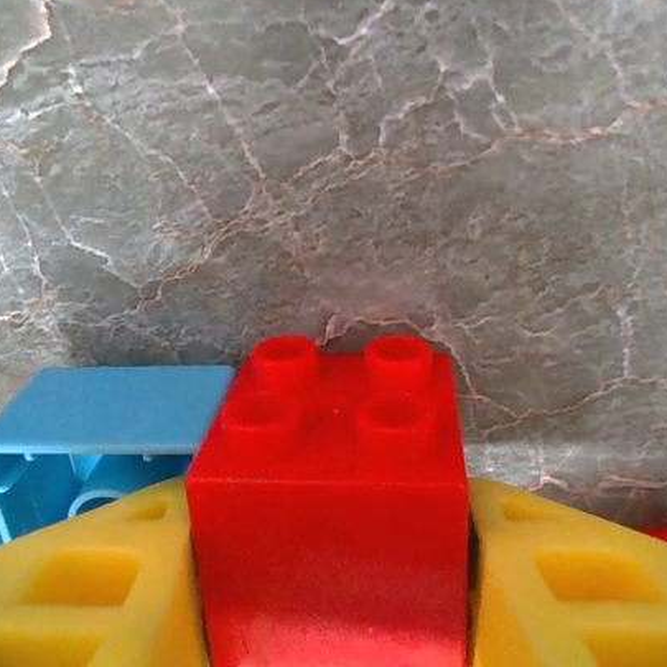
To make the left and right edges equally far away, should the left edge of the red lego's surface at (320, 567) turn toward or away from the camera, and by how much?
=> Turn it toward the camera by 7°.
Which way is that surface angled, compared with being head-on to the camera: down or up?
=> Down.
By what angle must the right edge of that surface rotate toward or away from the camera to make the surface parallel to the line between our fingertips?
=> Turn it away from the camera by 4°.
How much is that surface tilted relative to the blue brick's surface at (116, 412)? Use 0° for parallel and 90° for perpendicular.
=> 82°.
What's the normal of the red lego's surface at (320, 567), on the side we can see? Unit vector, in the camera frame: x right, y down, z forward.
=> x=-0.07, y=0.41, z=-0.91
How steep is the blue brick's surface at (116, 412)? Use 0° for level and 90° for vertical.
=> 87°.
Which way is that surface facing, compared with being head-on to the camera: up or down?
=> Up.
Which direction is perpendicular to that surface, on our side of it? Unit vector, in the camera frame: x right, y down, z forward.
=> x=-0.06, y=-0.85, z=-0.53
